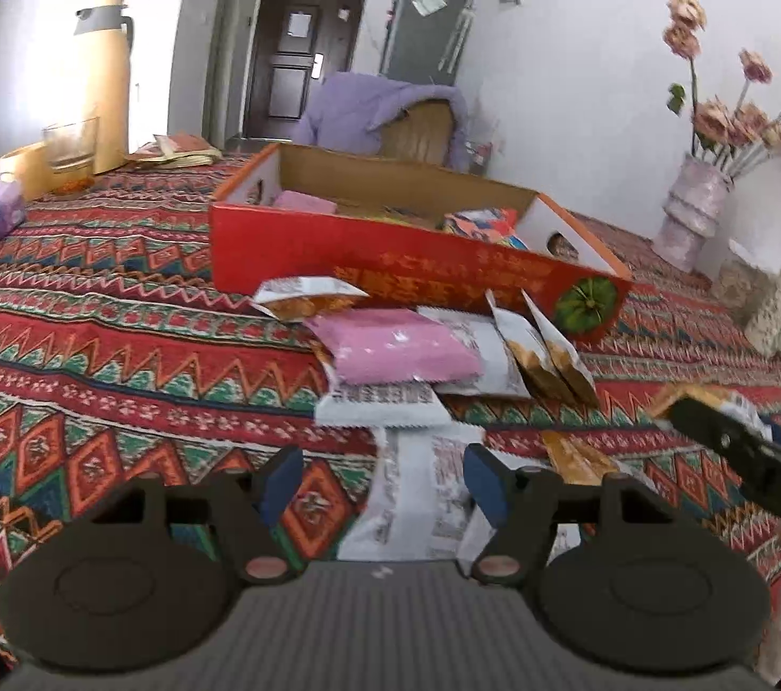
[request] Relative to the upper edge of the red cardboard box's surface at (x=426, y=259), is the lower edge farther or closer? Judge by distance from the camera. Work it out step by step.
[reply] Normal (right, down, forward): x=0.05, y=0.67, z=-0.74
Result: Farther.
